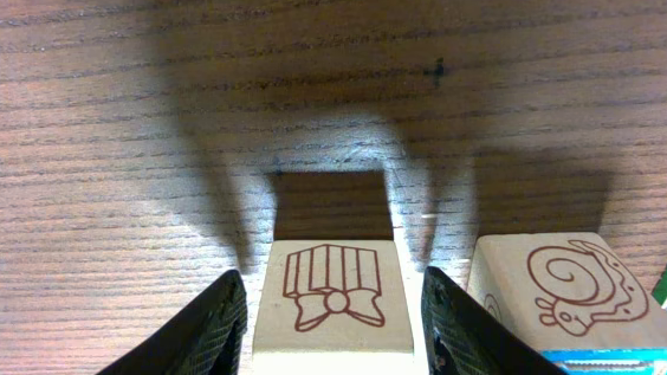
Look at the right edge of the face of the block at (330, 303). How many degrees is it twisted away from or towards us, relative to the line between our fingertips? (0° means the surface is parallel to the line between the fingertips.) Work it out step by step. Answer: Normal (right, down, forward): x=0.00, y=-0.78, z=-0.62
Line between the fingertips: x=1.00, y=0.01, z=0.01
Result: Towards by 1°.
